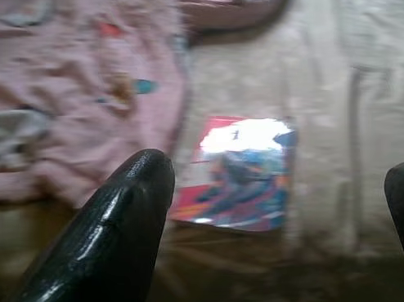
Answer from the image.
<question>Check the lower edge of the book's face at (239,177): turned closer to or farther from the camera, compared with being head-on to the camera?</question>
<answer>closer</answer>
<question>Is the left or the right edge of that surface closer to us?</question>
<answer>right</answer>
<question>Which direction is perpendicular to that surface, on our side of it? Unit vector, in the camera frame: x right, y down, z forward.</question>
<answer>x=-0.20, y=-0.68, z=-0.71</answer>
